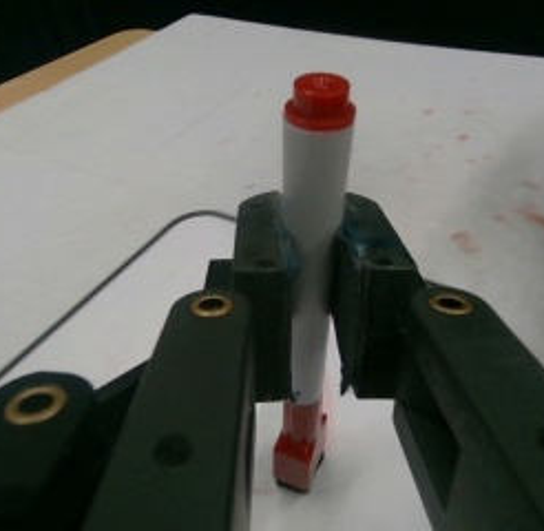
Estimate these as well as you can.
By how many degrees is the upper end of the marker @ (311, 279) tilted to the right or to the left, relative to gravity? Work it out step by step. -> Ends: upper (320, 73); lower (300, 490)
Axis, lower to upper (right, down, forward): [0.00, -0.87, -0.50]
Up: [-0.05, -0.73, -0.68]
Result: 2° right
